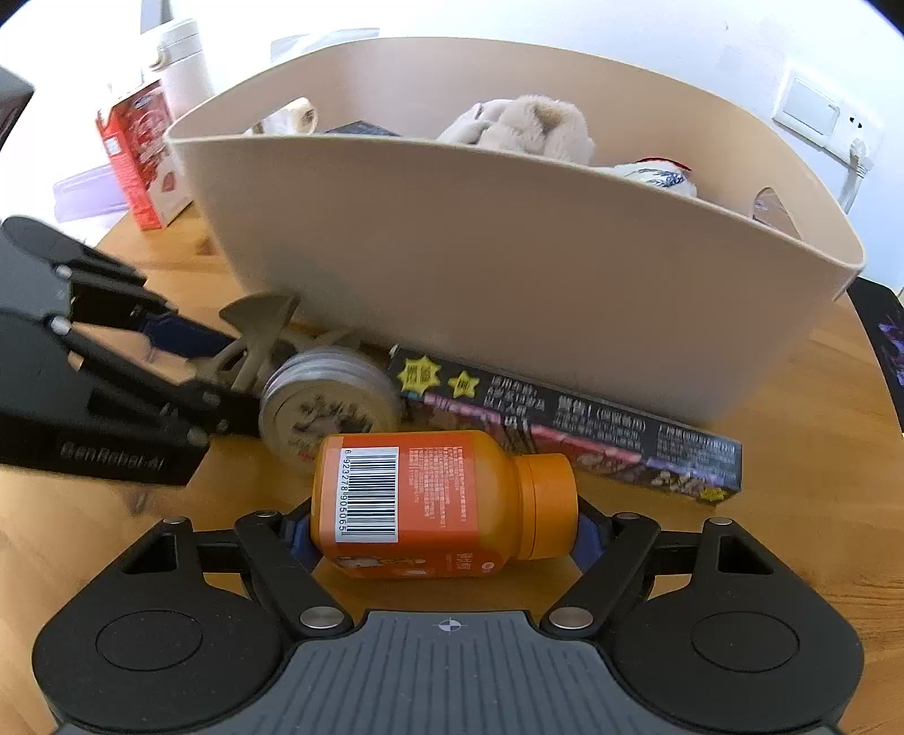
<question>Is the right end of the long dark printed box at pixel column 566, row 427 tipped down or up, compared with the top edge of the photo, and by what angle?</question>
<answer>down by 17°</answer>
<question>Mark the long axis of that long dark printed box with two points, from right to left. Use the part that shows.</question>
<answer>column 742, row 481 and column 386, row 372</answer>
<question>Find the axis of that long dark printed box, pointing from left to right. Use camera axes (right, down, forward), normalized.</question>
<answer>(0.94, 0.28, -0.20)</answer>
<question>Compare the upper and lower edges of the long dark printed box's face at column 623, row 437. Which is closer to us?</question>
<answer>the lower edge</answer>
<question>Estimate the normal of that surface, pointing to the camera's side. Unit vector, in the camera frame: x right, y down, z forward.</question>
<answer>(-0.02, -0.58, -0.82)</answer>
